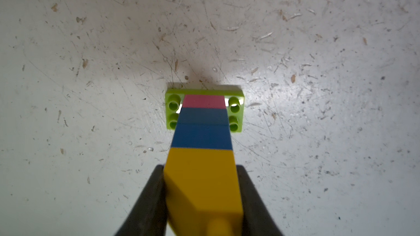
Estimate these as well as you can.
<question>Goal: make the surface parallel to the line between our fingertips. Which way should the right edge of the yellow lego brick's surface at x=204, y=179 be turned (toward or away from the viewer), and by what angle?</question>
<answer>0 degrees.</answer>
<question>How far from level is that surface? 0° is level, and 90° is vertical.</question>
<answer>82 degrees.</answer>
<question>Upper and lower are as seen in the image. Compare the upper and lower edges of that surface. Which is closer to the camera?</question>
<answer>The lower edge.</answer>
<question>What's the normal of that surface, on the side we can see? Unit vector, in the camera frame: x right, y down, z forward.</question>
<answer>[0.03, -0.76, -0.64]</answer>
